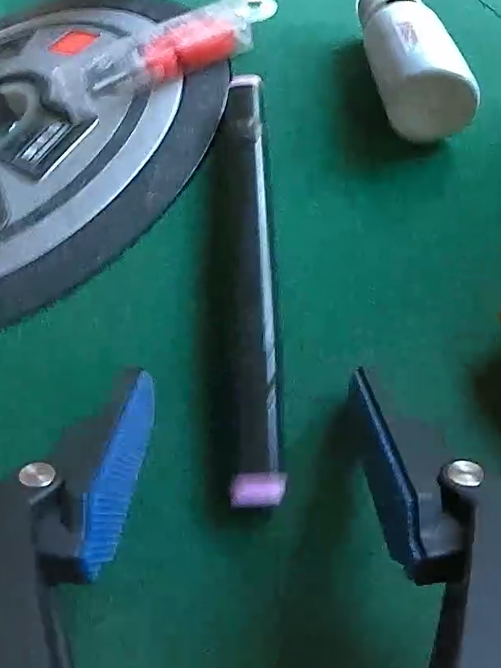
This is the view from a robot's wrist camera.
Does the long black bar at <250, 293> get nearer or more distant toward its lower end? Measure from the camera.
Nearer.

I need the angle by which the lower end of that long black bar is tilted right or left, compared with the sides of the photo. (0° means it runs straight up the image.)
Right by 4°.

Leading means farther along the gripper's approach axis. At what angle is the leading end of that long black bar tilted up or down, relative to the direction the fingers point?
Up by 42°.

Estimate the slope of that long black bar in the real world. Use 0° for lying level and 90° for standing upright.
1°.

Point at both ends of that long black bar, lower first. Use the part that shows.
<265, 509> and <236, 76>

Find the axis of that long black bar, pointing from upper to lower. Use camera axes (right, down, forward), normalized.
(0.06, 0.92, -0.38)

